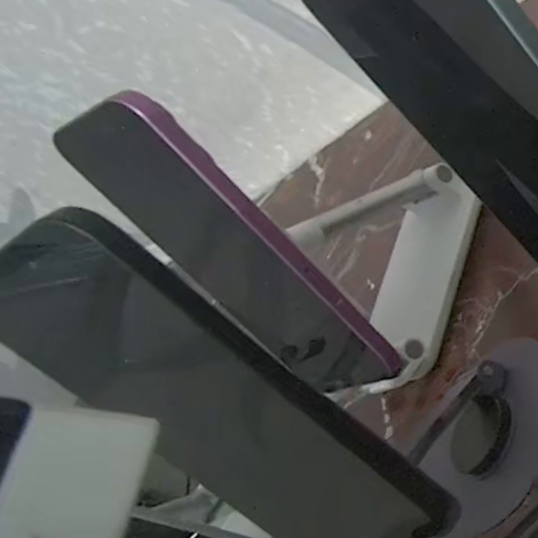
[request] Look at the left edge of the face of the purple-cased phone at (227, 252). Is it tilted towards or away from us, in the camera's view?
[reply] Away from us
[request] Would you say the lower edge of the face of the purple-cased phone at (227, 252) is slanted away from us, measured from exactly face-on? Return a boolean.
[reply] True
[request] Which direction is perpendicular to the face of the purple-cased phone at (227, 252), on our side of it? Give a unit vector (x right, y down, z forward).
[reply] x=-0.65, y=0.62, z=-0.45
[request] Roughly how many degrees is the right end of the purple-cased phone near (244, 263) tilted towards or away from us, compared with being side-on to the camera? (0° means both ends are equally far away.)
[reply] Away from us by 7 degrees
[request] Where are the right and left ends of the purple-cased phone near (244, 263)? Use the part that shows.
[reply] (375, 391) and (85, 110)
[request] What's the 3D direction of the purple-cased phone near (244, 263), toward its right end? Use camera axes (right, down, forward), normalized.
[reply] x=0.63, y=0.76, z=0.13
